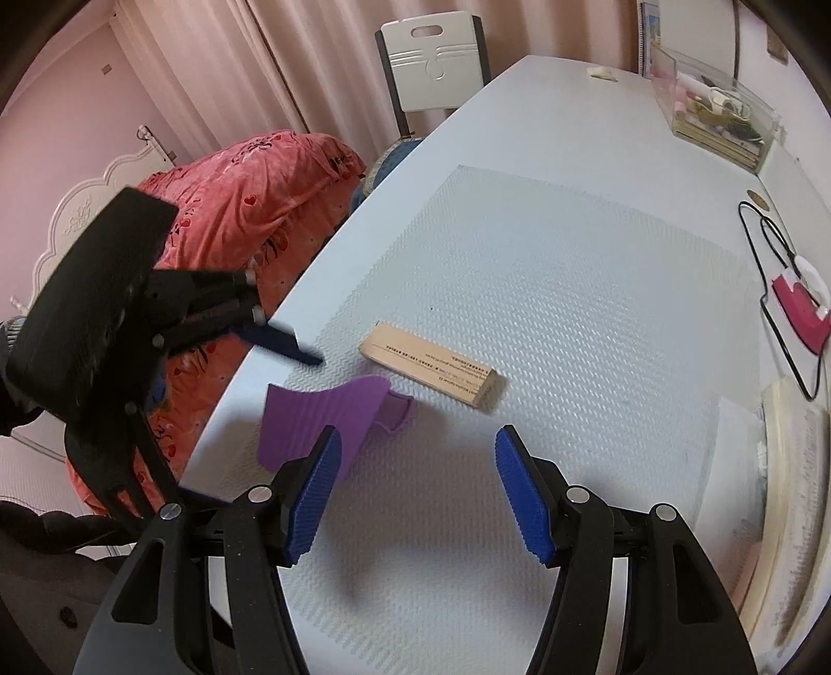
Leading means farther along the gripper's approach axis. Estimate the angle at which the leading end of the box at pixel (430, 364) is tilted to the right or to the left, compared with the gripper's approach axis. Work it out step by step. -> Ends: left (364, 334); right (496, 394)
Axis, right to left (right, down, forward): [-0.82, -0.34, 0.45]
Fingers: [-0.01, -0.21, 0.98]
Result: to the left by 58 degrees
